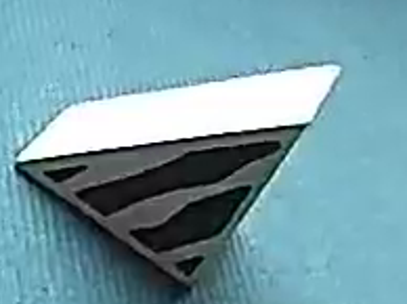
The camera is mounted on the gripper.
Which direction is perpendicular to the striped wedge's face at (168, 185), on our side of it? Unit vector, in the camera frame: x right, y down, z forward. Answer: (-0.28, 0.37, -0.88)
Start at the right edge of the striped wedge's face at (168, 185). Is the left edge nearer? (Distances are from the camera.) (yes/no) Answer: No.
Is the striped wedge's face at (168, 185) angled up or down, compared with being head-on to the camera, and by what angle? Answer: 25° down.
